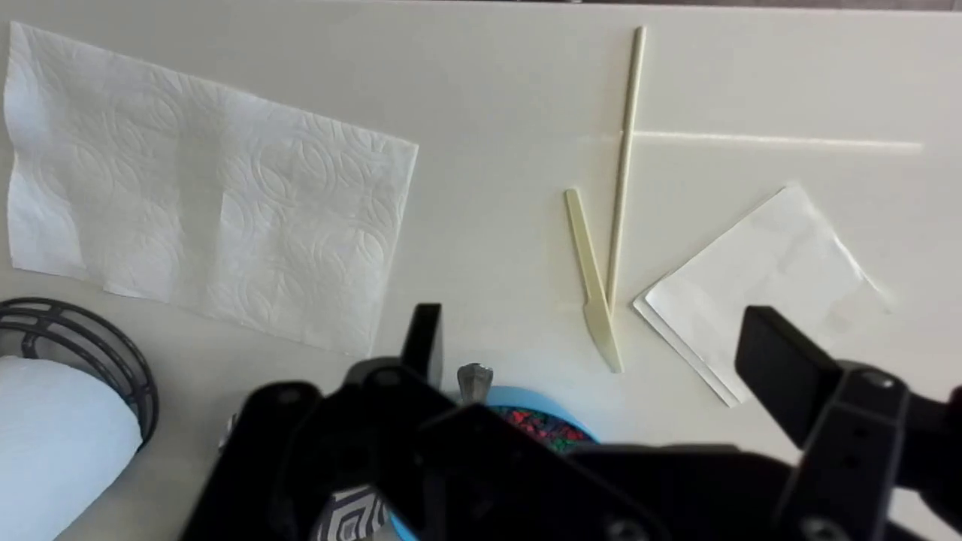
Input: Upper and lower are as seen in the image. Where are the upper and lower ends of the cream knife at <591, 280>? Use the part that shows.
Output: <570, 189> and <612, 373>
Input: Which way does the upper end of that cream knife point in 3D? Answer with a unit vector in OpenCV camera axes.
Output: x=-0.27, y=-0.90, z=-0.33
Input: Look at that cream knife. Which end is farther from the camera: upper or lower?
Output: The lower end.
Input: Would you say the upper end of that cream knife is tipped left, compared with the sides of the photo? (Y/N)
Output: Y
